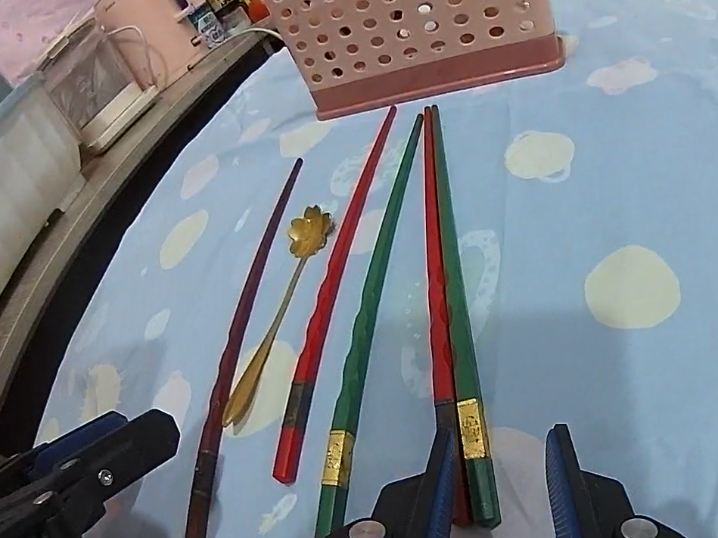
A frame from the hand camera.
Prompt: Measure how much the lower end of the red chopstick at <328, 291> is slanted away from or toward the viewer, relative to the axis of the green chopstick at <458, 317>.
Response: 7° away

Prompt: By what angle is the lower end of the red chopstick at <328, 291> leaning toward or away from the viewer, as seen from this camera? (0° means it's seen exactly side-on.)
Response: 43° toward

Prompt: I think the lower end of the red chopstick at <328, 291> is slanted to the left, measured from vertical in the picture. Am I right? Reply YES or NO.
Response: YES

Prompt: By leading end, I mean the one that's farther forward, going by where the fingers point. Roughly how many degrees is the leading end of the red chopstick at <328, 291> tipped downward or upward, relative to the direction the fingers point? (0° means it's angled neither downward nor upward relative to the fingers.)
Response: 41° up

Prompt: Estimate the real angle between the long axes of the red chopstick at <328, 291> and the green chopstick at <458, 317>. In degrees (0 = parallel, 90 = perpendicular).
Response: 11°

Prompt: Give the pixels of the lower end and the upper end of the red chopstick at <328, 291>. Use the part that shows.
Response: <282, 483> and <394, 106>

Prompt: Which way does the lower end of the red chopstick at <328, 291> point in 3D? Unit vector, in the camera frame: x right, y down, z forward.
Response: (-0.20, 0.75, -0.63)

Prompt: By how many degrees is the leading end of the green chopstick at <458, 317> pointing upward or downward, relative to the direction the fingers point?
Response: 38° up

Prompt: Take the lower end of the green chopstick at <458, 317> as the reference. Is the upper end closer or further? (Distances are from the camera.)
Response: further

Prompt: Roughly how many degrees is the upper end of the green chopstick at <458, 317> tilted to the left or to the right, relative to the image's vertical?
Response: 7° left

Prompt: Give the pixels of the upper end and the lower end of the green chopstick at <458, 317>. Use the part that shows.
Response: <434, 105> and <489, 528>

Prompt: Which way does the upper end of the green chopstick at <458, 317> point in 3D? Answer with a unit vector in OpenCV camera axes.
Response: (0.04, -0.71, 0.70)

